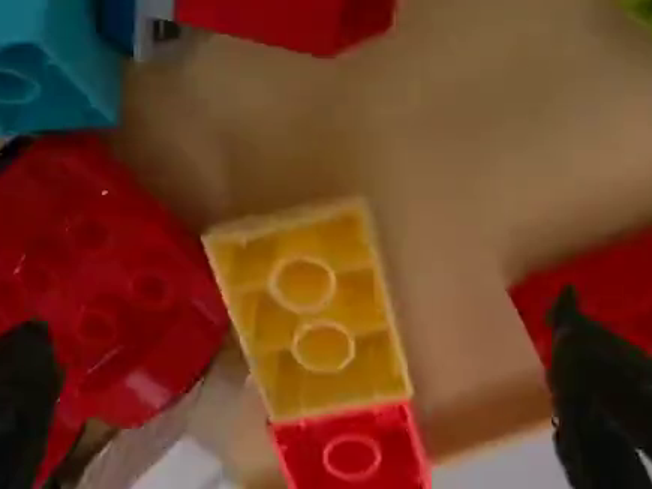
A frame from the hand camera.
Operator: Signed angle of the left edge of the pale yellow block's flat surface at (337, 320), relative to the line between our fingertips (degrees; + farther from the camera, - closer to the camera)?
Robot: 1
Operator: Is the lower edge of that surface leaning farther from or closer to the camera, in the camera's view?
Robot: Farther from the camera
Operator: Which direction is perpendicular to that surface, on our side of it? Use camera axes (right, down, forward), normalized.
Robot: [0.01, 0.48, -0.88]
